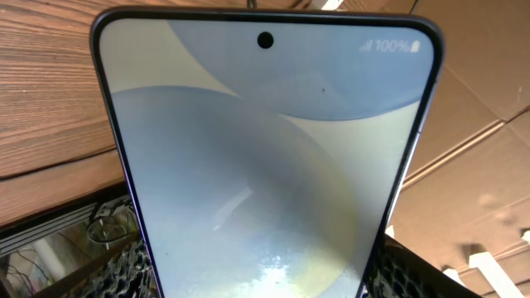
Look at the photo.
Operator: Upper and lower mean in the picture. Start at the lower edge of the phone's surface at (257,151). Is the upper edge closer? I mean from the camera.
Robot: Yes.
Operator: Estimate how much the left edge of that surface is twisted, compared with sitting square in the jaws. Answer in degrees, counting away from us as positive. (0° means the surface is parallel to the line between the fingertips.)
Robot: 2
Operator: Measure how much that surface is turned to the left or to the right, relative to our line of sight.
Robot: To the left by 4°.
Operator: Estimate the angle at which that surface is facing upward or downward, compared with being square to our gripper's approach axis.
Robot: Downward by 1°.
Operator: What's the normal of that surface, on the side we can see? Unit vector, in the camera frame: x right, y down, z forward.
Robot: [-0.03, 0.45, -0.89]
